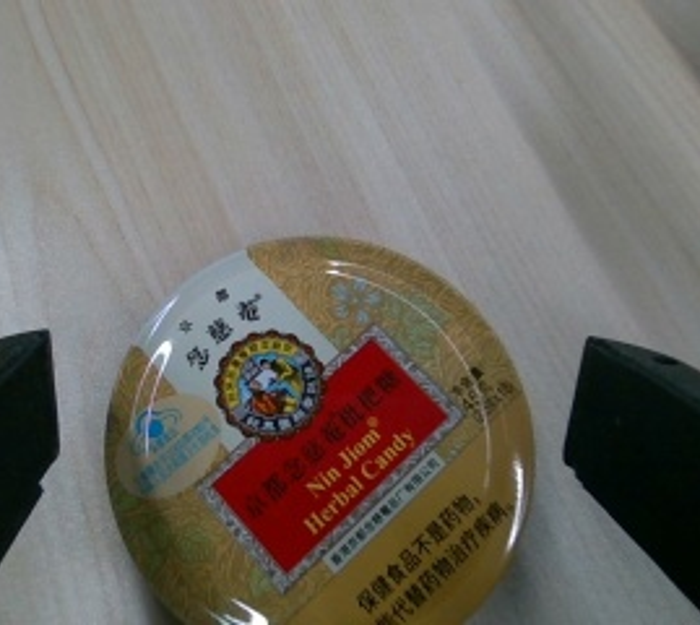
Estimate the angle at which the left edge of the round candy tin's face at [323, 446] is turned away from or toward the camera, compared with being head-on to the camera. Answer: toward by 5 deg
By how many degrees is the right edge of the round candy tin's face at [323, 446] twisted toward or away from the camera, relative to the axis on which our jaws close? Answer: toward by 2 deg
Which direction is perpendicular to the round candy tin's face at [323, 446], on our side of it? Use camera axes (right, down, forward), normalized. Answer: (0.13, -0.25, -0.96)
